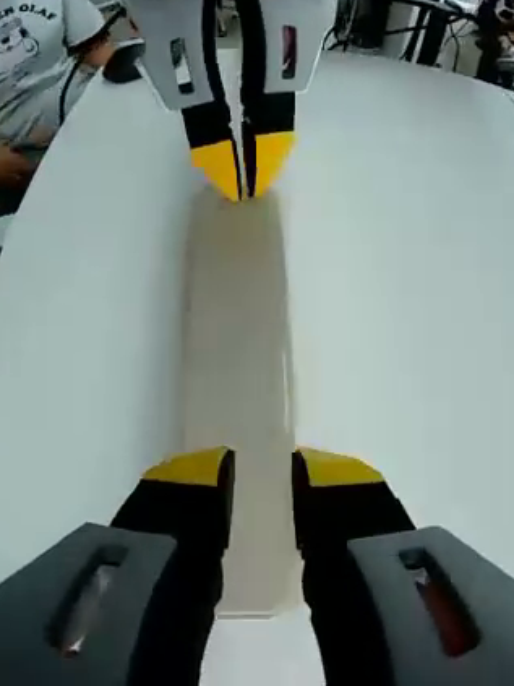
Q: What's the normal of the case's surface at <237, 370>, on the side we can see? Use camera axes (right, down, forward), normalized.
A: x=-0.02, y=-0.30, z=-0.95
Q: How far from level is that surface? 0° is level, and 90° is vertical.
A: 1°
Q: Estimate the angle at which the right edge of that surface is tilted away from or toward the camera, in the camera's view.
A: toward by 4°
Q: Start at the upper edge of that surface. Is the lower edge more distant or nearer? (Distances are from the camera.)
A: nearer
